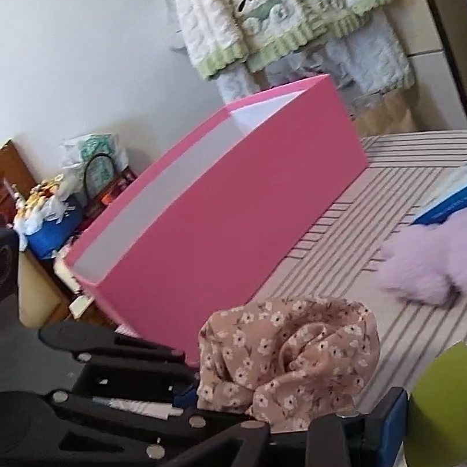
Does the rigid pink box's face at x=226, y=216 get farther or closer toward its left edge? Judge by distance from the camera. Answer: Closer.
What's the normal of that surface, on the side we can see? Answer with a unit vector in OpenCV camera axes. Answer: (0.52, 0.05, -0.85)
